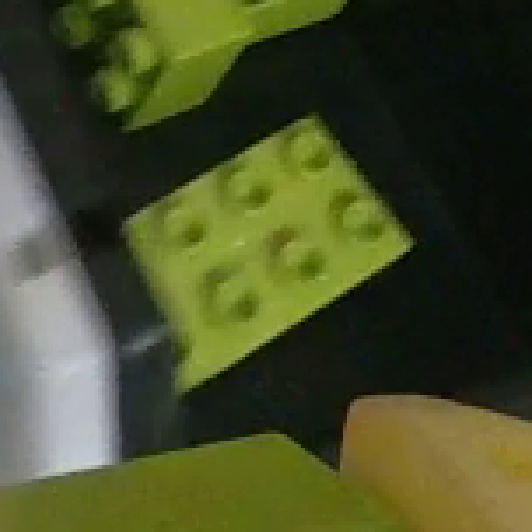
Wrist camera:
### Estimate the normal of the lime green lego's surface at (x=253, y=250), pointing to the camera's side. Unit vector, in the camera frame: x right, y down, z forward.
x=0.36, y=-0.33, z=-0.87

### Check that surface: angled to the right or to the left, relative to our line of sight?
Right

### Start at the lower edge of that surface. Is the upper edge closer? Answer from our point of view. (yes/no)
No

